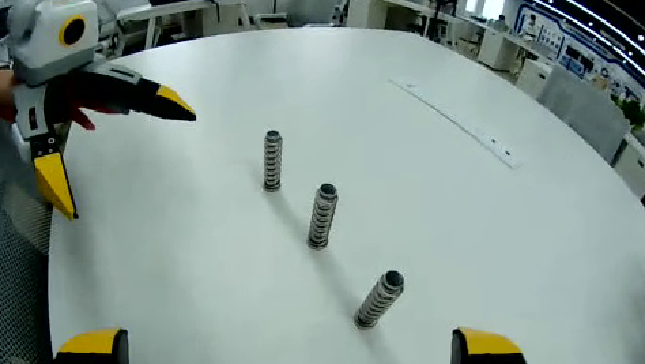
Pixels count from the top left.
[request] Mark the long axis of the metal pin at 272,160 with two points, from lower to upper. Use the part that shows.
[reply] 272,191 and 273,130
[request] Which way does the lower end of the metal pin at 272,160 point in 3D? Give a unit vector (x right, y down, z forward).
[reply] x=-0.13, y=0.75, z=0.65
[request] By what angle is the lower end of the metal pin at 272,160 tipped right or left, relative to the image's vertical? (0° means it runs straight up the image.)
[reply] 1° left.
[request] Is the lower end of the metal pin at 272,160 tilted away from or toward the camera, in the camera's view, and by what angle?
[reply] 38° away.
